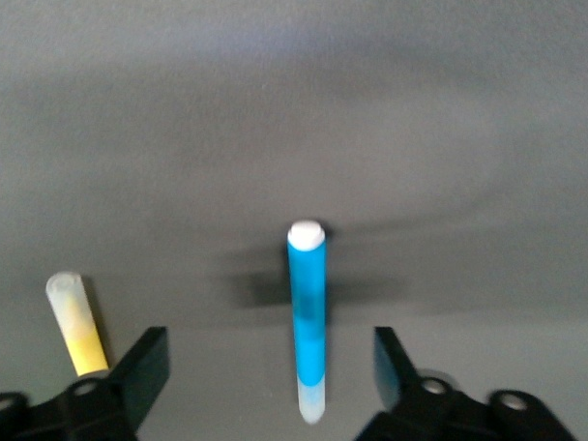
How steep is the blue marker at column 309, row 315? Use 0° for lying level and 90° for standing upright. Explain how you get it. Ends: lower column 311, row 424; upper column 307, row 220
Axis, upper to lower (right, down, forward): [0.04, 0.84, 0.54]
Up: [-0.07, 0.54, -0.84]
Result: 0 degrees
